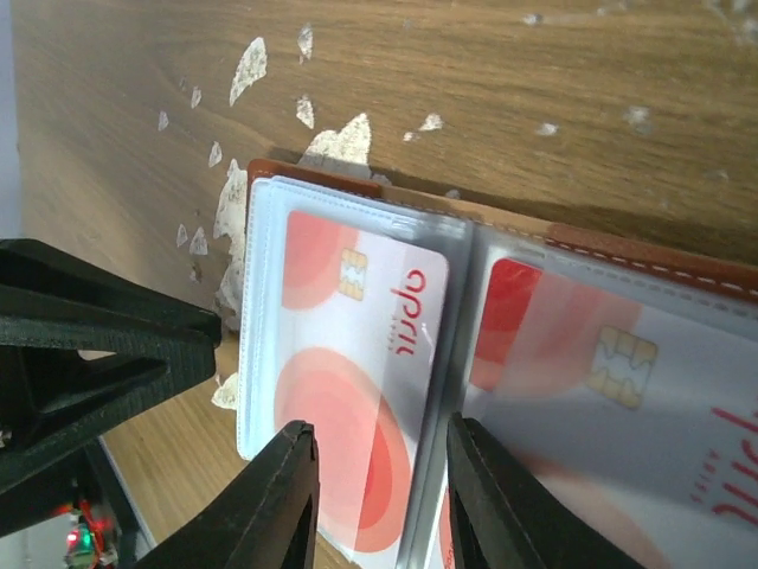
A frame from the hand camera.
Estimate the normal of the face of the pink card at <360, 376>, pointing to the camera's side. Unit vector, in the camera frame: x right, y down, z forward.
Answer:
x=-0.68, y=0.10, z=-0.72
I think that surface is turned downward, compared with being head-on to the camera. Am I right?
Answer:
Yes.
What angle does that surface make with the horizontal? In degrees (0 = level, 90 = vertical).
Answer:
1°.
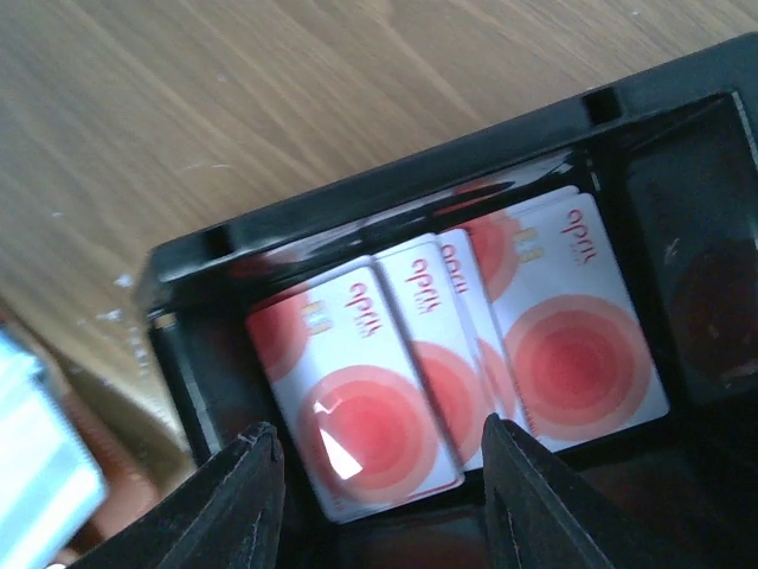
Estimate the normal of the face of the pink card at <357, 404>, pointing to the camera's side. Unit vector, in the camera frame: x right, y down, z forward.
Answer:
x=-0.16, y=0.06, z=-0.99
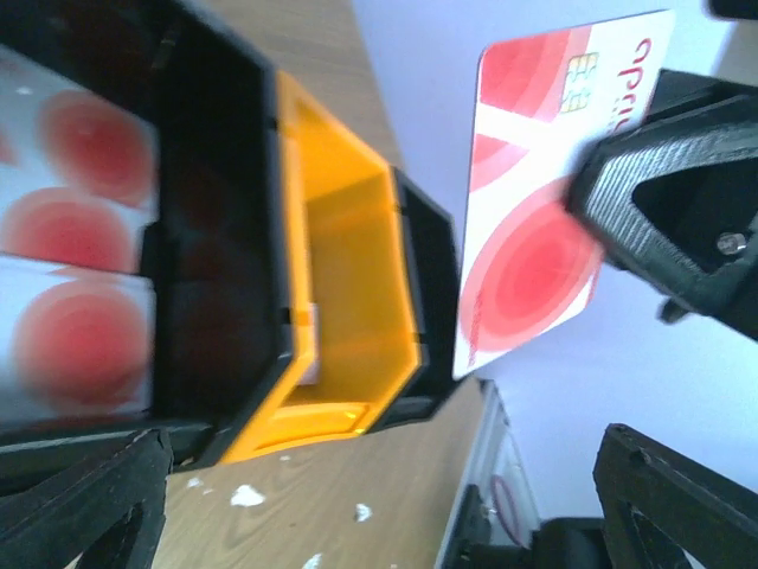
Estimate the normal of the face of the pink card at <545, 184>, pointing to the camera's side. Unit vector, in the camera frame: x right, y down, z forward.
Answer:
x=0.51, y=0.49, z=-0.71
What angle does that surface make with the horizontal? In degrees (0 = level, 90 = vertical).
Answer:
48°.
